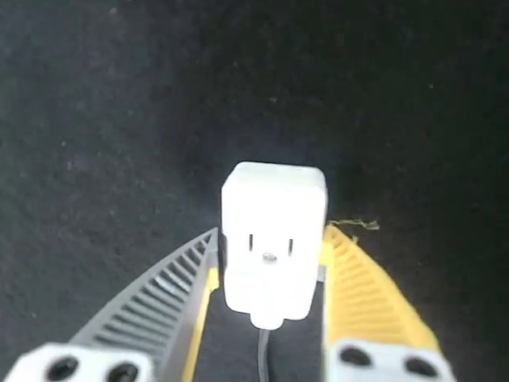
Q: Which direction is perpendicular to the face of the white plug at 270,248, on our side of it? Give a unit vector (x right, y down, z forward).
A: (-0.14, 0.41, -0.90)
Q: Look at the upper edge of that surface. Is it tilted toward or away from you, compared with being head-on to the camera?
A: Toward.
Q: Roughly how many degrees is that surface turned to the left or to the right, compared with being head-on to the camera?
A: 7 degrees left.
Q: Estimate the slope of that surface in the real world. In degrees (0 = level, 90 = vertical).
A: 7 degrees.
